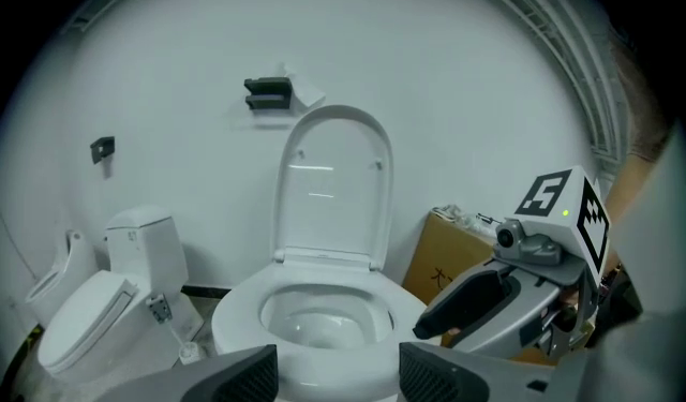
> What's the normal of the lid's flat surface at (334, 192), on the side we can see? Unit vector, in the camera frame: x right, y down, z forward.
(0.09, -0.04, -0.99)
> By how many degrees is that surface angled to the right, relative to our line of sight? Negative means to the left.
3
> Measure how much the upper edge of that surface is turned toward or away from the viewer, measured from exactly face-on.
5° away from the viewer.
